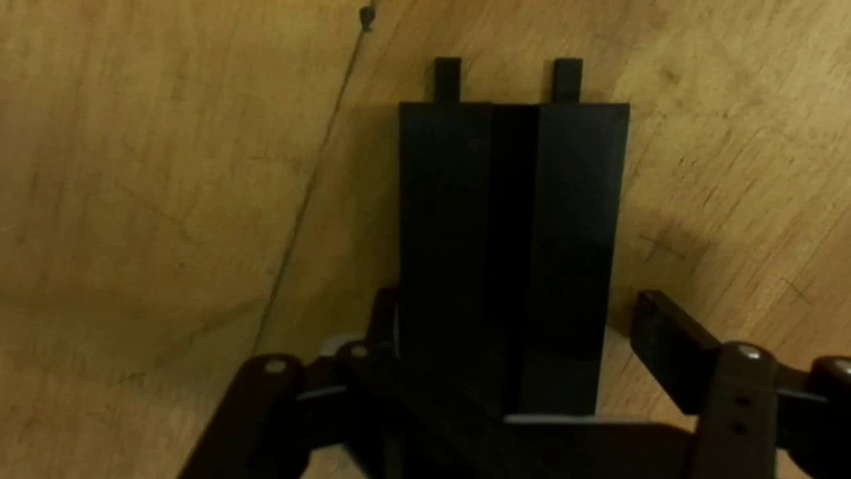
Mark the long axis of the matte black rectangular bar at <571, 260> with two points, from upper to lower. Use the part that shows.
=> <586, 103> and <556, 418>
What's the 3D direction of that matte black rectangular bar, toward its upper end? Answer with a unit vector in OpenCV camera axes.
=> [0.01, -0.96, -0.28]
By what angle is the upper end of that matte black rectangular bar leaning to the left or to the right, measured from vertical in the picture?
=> 6 degrees to the right
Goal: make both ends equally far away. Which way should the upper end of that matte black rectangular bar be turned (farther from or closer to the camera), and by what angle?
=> turn it 19 degrees farther from the camera
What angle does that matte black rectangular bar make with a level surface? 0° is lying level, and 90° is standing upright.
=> 2 degrees
